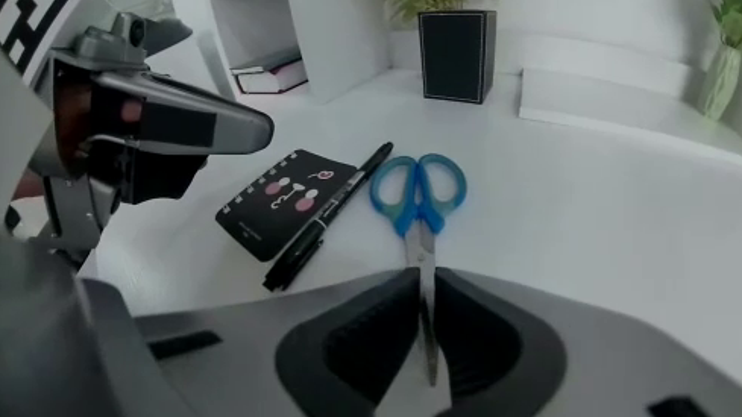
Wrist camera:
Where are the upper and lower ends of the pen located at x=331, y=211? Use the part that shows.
x=390, y=142 and x=268, y=289
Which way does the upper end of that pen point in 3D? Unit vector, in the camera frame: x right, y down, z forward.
[0.50, -0.71, 0.50]
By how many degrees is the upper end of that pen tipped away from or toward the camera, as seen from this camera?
Away by 28 degrees
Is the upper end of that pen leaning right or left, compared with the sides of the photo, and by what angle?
Right by 40 degrees
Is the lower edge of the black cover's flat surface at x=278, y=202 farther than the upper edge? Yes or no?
No
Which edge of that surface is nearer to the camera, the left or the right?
Right
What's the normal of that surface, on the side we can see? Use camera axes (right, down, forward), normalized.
[-0.18, -0.64, -0.74]
